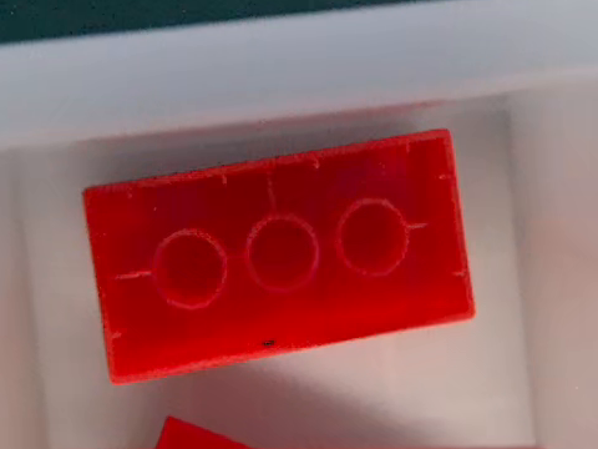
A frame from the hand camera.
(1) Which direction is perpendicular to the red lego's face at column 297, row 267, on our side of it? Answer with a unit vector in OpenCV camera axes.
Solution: (0.07, 0.08, -0.99)
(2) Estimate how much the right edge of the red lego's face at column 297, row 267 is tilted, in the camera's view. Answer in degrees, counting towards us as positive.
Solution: -4
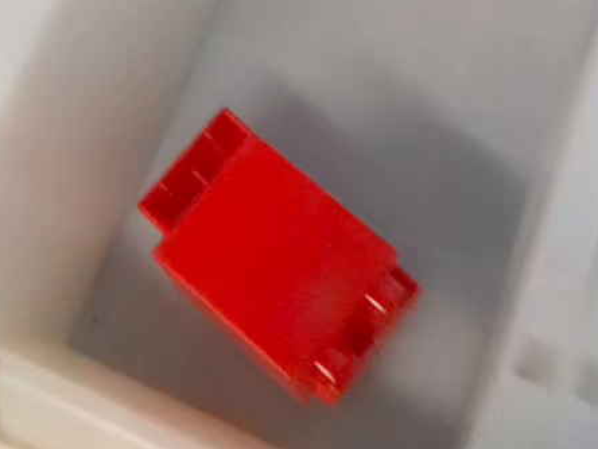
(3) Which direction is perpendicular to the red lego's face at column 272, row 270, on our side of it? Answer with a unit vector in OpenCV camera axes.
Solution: (-0.01, -0.29, -0.96)
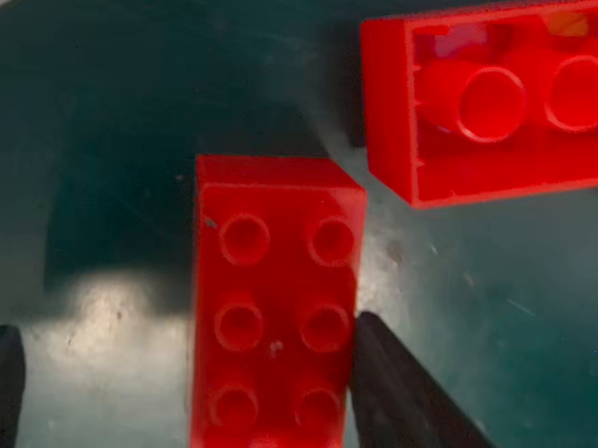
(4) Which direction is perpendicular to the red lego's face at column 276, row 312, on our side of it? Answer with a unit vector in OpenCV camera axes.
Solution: (0.24, 0.37, -0.90)
